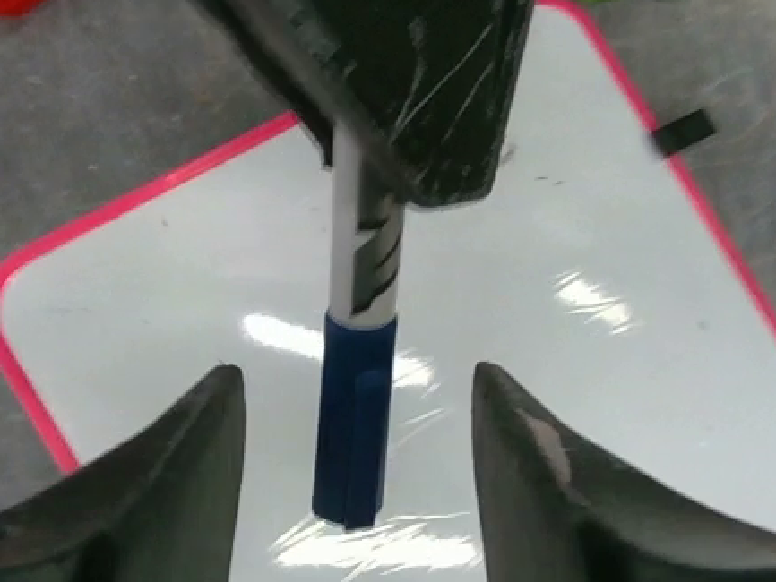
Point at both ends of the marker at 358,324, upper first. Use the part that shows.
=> 366,125 and 350,529
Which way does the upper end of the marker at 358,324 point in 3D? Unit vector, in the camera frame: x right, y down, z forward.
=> (0.05, -0.90, -0.44)
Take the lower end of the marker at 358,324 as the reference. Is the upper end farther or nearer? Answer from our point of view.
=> nearer
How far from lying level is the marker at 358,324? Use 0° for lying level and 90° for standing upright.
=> 13 degrees
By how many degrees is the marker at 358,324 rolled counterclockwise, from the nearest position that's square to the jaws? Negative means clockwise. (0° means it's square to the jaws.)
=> -3
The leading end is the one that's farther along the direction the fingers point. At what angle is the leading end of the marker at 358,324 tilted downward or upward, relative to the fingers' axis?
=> upward by 65 degrees
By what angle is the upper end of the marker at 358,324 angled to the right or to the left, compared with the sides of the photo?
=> to the right by 2 degrees
